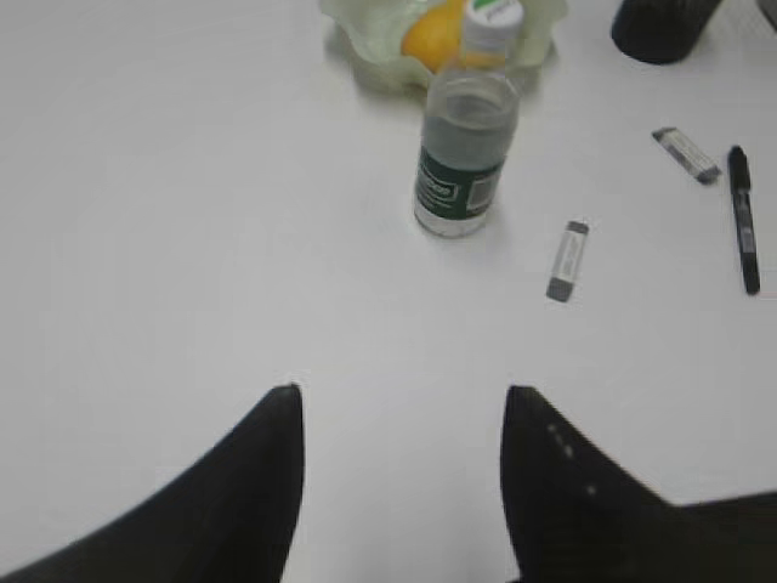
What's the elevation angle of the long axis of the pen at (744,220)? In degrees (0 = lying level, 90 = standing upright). 0°
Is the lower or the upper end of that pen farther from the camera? upper
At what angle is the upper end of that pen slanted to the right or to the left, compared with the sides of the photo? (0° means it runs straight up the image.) left by 6°
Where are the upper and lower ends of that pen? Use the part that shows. (735,146) and (752,294)
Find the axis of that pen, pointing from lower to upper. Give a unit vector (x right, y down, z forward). x=0.22, y=-0.84, z=0.49
